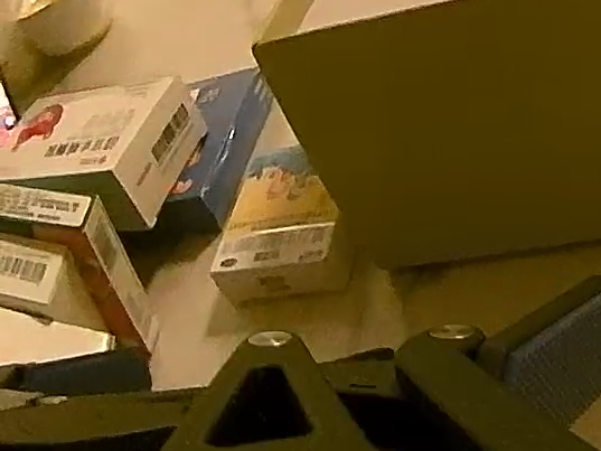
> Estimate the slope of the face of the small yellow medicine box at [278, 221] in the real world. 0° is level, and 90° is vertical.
1°
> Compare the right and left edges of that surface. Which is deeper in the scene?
Left
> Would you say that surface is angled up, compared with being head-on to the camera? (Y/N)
Y
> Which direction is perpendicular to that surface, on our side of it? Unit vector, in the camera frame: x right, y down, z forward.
(-0.46, -0.66, -0.59)
